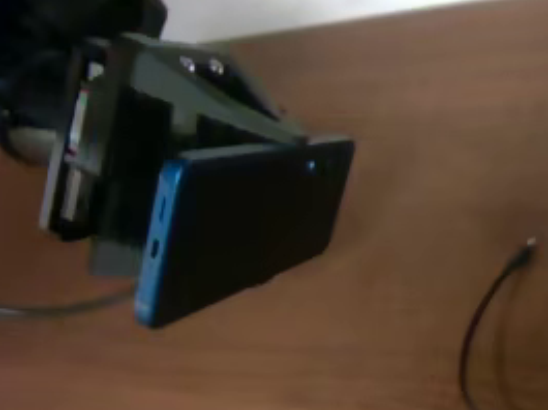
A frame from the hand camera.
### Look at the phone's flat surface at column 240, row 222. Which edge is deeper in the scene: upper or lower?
lower

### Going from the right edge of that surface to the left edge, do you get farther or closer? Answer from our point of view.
closer

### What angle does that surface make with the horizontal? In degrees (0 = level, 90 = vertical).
65°

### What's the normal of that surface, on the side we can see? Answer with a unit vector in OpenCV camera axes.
[0.83, 0.28, -0.48]

